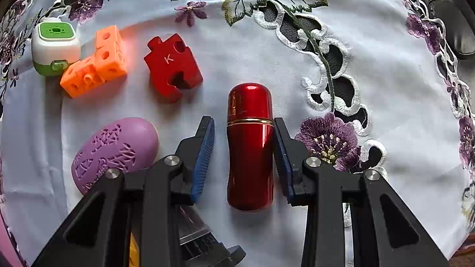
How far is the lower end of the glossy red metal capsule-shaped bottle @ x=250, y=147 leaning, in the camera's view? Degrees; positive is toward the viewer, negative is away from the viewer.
2

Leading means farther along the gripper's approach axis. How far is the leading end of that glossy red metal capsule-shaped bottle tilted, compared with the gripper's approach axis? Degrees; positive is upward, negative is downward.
52

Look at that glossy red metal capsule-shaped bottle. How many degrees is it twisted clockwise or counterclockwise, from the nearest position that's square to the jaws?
0°

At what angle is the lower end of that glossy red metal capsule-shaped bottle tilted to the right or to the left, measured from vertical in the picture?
0°

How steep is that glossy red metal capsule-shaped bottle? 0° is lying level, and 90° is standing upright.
1°

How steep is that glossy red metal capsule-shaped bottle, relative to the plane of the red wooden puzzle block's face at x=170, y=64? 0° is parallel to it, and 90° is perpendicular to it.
1°

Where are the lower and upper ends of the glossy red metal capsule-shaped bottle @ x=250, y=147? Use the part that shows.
x=250, y=211 and x=249, y=83

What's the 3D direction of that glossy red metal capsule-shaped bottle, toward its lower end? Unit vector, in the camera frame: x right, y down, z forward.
(-0.01, 1.00, -0.10)

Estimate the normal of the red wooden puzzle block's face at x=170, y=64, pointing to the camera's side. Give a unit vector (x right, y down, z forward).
(-0.04, -0.11, -0.99)

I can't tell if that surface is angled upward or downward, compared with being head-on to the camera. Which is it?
upward

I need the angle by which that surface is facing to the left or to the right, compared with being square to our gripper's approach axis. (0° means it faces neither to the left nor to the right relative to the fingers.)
to the left by 2°

